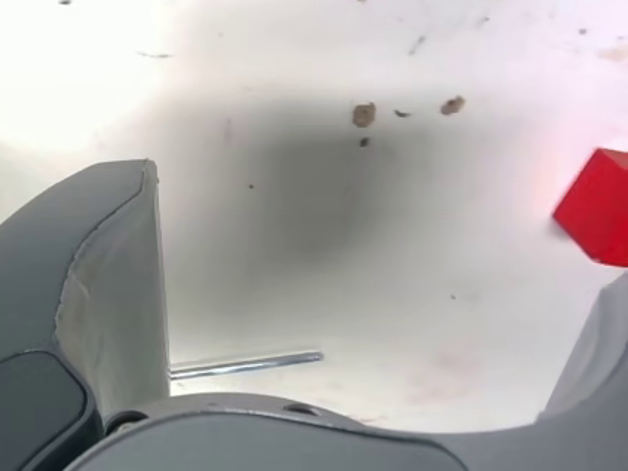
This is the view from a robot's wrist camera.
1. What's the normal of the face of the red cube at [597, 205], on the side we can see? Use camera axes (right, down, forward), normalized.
[-0.94, -0.17, -0.28]
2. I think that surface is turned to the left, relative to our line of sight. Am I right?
Yes
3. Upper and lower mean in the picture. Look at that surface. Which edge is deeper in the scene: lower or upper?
The upper edge
